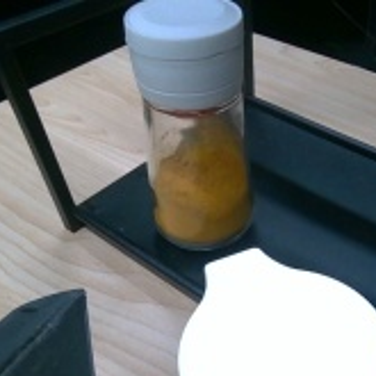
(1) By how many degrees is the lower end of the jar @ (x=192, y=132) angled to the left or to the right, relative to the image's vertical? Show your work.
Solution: Ends: lower (x=201, y=249); upper (x=181, y=0)
Result: to the right by 5°
